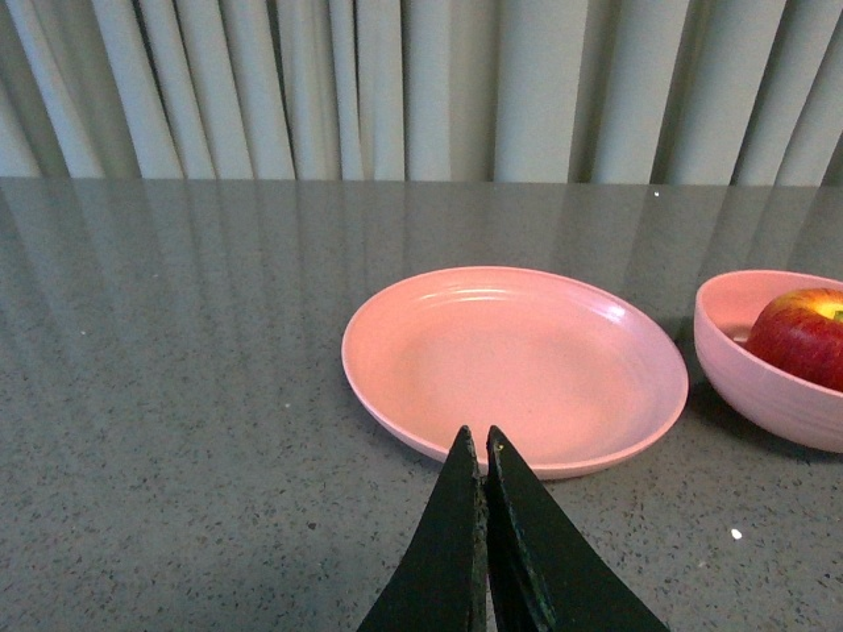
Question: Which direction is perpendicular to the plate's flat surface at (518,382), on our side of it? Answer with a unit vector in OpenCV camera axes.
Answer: (0.02, -0.84, -0.54)

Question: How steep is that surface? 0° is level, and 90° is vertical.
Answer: 2 degrees

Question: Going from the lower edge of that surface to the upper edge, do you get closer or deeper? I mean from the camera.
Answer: deeper

